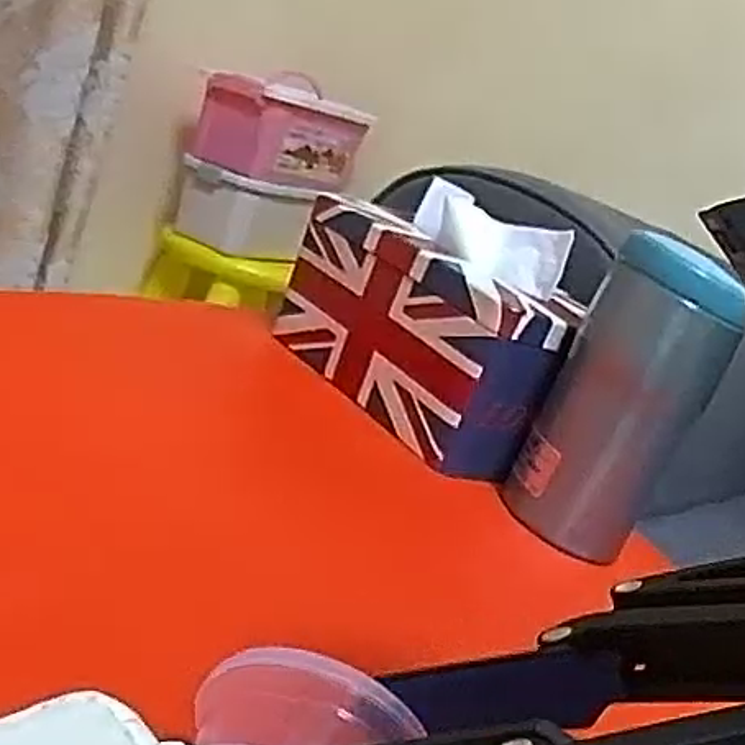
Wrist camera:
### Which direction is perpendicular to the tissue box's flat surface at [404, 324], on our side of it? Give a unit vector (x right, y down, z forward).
[-0.76, -0.07, -0.65]

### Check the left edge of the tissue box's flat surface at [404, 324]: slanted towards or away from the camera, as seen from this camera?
Away from the camera.

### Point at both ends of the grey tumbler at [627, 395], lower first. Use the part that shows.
[549, 542] and [699, 249]

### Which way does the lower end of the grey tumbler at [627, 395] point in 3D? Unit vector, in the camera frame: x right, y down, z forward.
[-0.35, 0.89, 0.28]

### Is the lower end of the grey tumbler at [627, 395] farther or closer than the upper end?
Farther.

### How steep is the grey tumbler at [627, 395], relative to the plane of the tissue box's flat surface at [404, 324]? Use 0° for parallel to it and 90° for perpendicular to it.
1°.

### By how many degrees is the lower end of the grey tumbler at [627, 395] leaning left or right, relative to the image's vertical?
Left by 27°.

